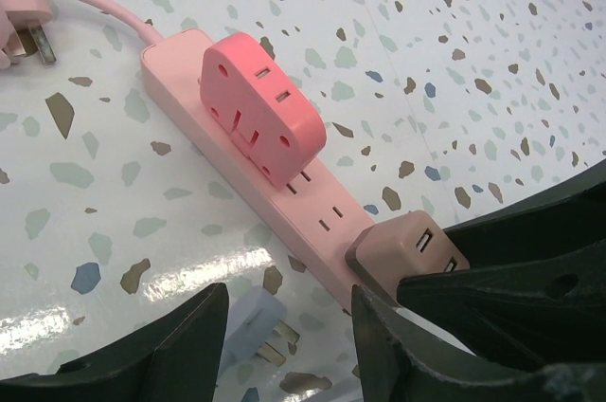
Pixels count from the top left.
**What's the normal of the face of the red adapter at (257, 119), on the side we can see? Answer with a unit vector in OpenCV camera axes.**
x=-0.68, y=0.60, z=-0.42

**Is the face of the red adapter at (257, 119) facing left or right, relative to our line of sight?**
Left

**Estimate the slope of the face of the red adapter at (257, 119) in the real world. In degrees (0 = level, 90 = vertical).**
85 degrees

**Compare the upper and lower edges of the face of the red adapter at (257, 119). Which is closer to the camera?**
The upper edge

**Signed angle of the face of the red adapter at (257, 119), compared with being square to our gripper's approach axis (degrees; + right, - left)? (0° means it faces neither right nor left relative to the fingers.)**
-43

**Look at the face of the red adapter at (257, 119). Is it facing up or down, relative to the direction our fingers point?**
Down

